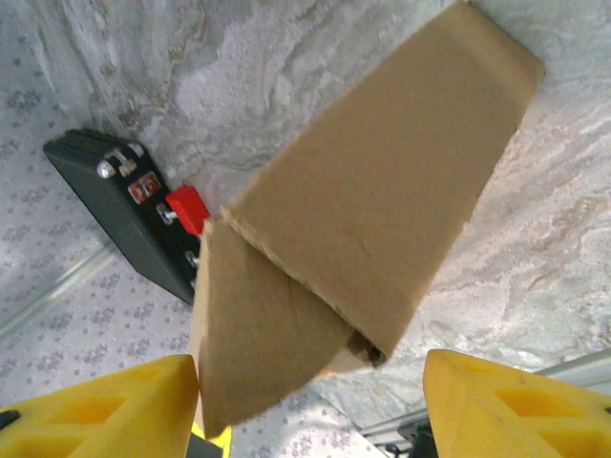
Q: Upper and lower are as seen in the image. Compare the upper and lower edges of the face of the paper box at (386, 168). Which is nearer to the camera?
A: lower
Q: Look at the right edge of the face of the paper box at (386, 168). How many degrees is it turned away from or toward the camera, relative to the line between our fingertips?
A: 21° away
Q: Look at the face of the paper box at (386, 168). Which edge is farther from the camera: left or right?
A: right
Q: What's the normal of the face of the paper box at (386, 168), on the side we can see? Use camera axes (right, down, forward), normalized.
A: x=0.35, y=-0.32, z=-0.88
